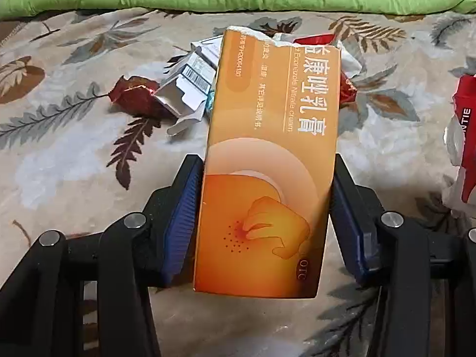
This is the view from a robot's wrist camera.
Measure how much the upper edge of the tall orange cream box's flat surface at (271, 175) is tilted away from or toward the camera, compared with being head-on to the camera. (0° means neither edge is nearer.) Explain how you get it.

Normal (right, down, forward): x=-0.05, y=0.05, z=-1.00
Result: toward by 2°

